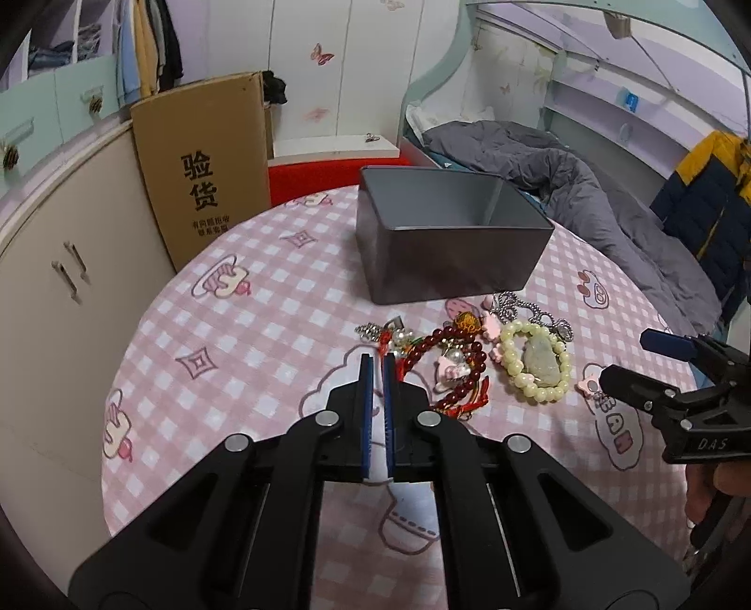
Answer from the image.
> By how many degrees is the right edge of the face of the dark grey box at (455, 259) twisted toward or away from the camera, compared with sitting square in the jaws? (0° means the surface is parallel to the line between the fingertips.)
11° away
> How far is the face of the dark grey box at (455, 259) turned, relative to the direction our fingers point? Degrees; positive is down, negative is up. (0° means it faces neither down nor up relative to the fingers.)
32
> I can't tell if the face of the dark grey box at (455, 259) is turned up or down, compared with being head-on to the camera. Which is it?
down
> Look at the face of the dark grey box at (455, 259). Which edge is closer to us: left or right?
left
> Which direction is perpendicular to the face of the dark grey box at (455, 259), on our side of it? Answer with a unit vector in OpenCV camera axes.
x=0.19, y=0.75, z=-0.63
